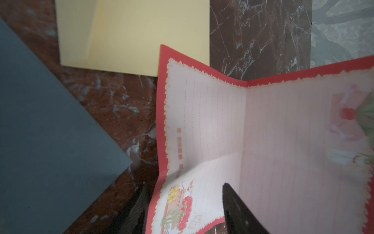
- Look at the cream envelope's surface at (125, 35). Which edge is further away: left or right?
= right
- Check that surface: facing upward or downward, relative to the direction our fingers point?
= up
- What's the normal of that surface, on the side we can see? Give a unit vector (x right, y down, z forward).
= [0.64, 0.07, -0.77]
